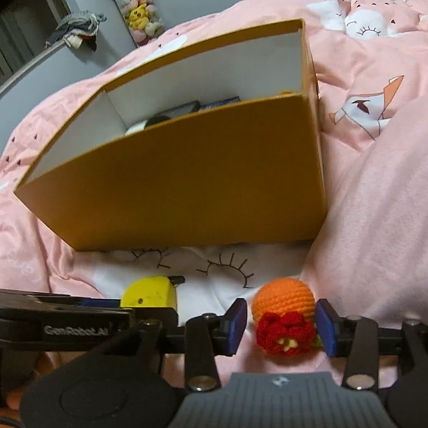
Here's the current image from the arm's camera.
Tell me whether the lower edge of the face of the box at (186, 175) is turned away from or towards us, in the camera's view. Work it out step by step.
Normal (right, down, forward): [-0.20, 0.78, -0.59]
Result: away
